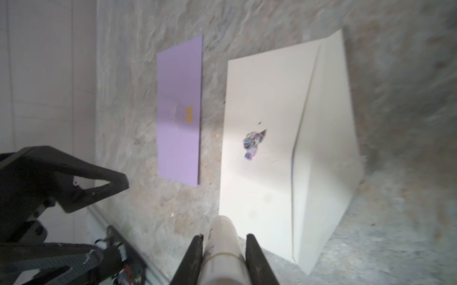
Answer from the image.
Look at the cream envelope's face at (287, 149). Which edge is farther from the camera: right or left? the left edge
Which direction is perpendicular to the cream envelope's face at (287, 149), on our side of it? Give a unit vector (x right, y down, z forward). x=-0.52, y=-0.01, z=-0.85
